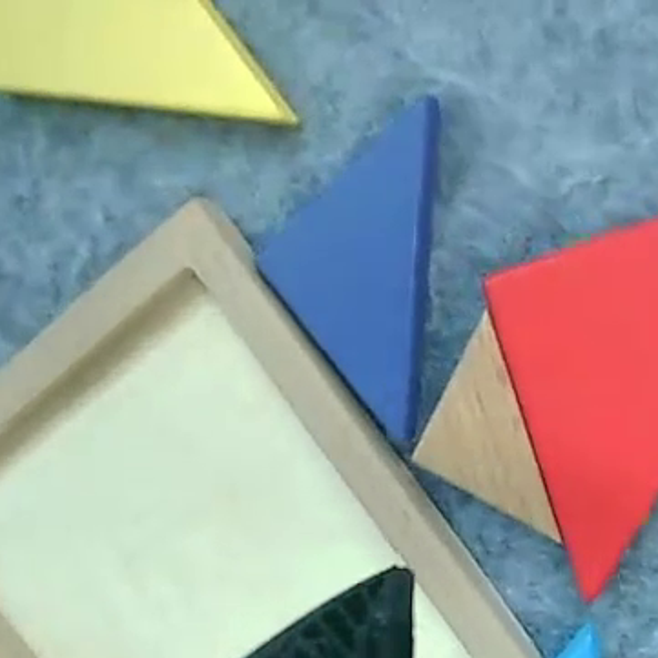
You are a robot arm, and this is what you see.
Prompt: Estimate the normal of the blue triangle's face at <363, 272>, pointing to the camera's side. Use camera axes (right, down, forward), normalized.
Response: x=-0.37, y=0.13, z=-0.92

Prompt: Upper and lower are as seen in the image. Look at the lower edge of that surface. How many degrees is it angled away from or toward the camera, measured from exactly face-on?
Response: Away from the camera by 4 deg.

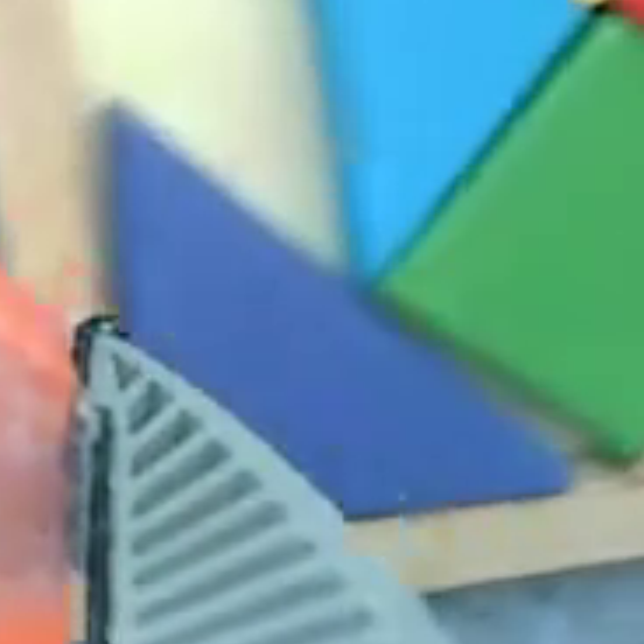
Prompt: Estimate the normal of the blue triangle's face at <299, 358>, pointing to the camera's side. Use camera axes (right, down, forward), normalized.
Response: x=0.22, y=0.38, z=-0.90

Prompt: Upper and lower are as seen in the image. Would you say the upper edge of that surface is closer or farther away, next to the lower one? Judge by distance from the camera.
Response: Closer.

